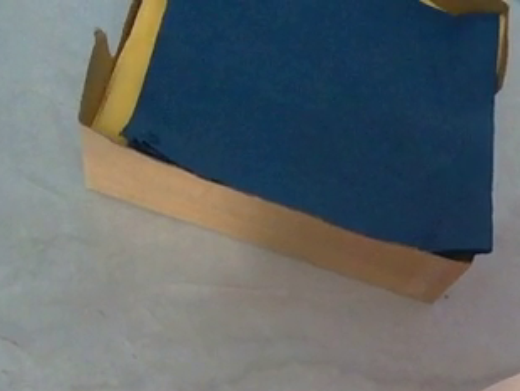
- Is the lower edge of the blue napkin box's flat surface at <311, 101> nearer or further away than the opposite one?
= Nearer
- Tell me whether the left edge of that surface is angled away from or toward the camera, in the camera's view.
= Toward
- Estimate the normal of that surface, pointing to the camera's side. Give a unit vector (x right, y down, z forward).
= [0.12, -0.54, -0.83]
